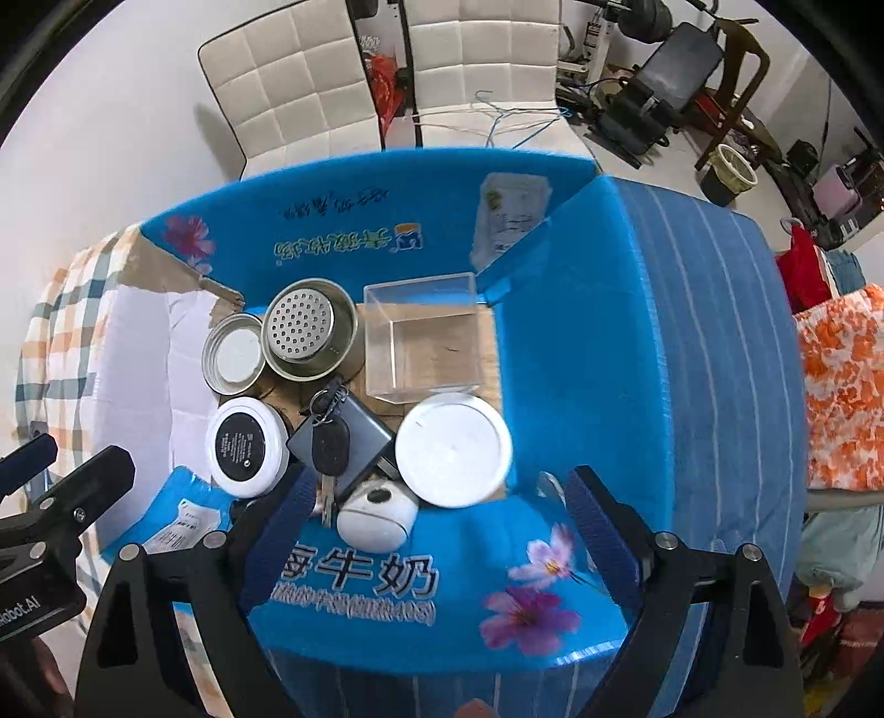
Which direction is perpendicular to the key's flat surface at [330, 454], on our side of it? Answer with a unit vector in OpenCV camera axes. x=-0.03, y=-0.20, z=-0.98
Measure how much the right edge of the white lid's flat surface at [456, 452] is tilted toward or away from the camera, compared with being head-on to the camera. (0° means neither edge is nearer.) 2 degrees toward the camera
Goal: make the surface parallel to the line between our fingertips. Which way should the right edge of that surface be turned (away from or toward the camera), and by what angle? Turn it 5 degrees away from the camera
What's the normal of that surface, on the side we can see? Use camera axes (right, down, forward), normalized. x=-0.07, y=-0.26, z=-0.96
